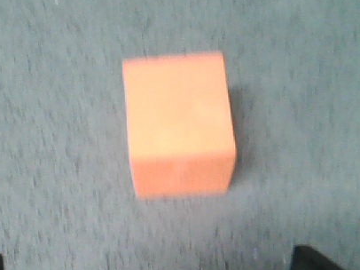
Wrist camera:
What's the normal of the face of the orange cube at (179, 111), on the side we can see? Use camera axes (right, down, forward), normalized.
(0.03, -0.46, -0.89)

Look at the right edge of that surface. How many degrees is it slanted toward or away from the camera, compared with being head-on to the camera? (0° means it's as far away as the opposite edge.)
2° away from the camera

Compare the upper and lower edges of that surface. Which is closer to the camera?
the lower edge

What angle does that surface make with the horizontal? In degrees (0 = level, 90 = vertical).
1°

